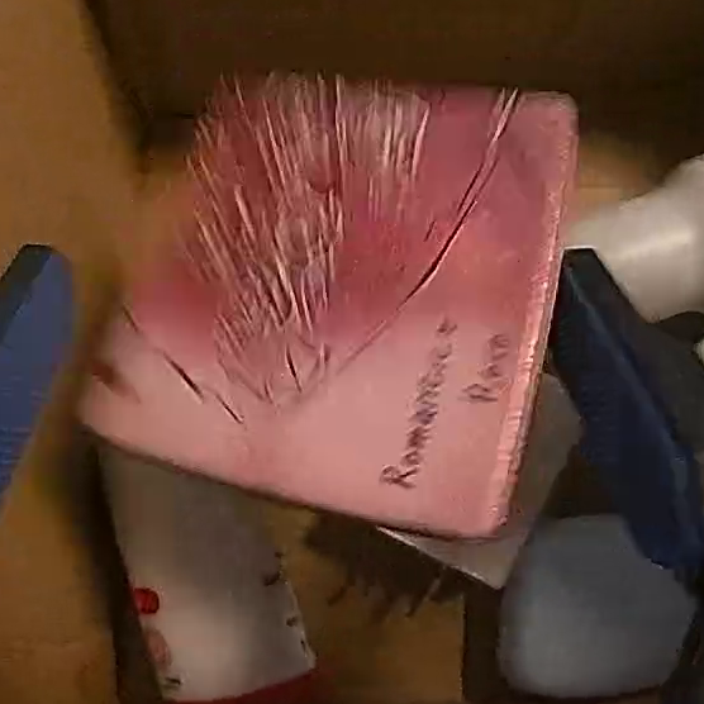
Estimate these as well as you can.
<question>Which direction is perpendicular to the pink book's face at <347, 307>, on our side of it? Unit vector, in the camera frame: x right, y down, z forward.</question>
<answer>[-0.13, -0.22, -0.97]</answer>
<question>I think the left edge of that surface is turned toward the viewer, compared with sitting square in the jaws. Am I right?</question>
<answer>no</answer>
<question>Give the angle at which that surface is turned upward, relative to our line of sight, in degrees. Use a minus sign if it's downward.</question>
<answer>16</answer>
